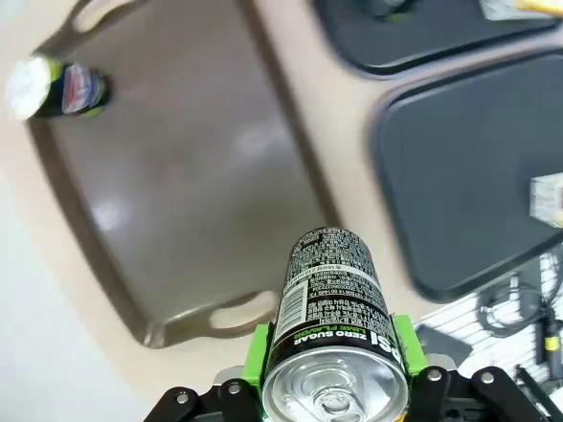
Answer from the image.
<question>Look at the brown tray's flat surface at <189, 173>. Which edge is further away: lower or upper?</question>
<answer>lower</answer>
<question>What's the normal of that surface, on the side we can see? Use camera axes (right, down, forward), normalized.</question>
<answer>x=0.00, y=0.27, z=-0.96</answer>
